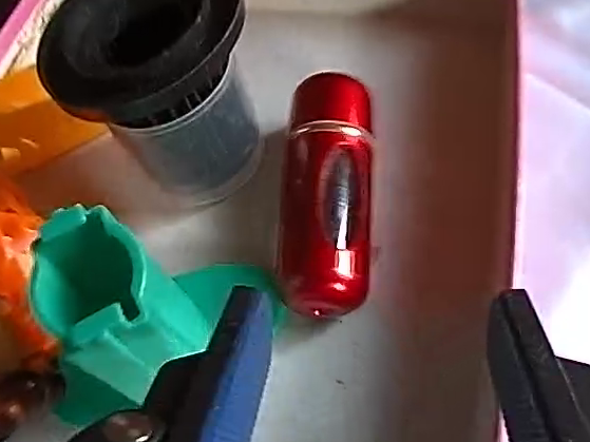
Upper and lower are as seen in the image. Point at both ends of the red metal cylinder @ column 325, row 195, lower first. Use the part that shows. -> column 321, row 319 and column 331, row 71
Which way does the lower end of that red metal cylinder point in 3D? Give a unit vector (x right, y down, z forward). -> x=-0.05, y=0.93, z=-0.37
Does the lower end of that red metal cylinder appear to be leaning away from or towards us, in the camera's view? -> Towards
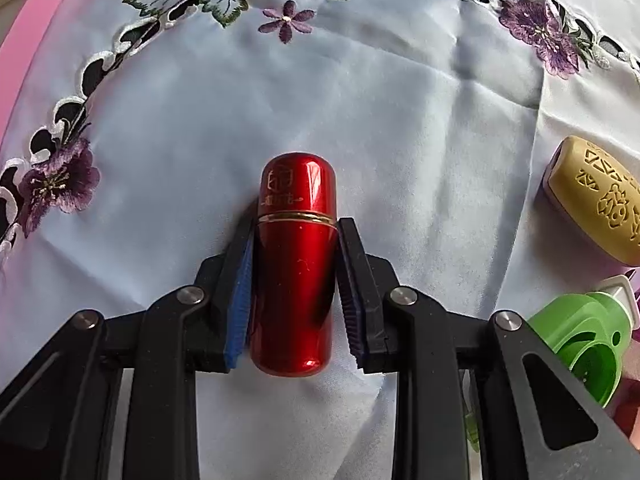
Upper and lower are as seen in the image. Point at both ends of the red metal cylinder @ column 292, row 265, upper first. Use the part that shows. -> column 299, row 152 and column 286, row 377
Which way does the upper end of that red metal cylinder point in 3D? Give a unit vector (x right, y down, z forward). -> x=0.04, y=-1.00, z=0.07
